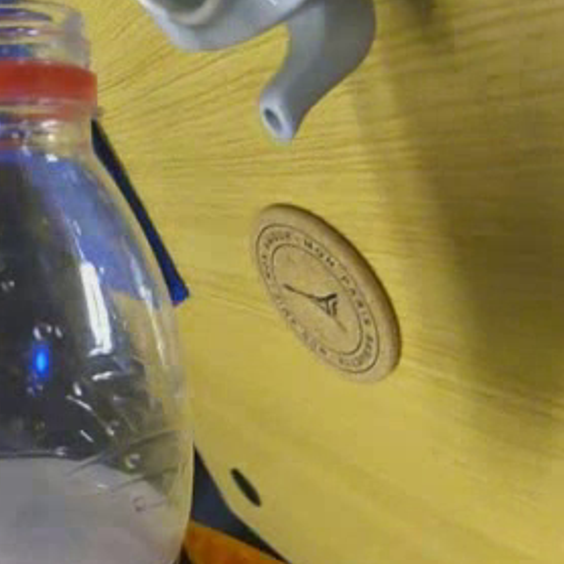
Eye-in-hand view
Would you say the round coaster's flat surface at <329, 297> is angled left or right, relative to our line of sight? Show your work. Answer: Normal (right, down, forward): (-0.73, 0.54, -0.43)
Result: Left
